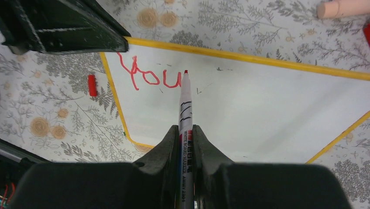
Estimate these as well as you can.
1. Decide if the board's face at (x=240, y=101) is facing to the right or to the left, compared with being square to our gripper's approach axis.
left
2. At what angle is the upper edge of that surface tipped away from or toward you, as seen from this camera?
46 degrees toward
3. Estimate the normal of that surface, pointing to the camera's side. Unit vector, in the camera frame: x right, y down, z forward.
x=-0.19, y=0.73, z=-0.65
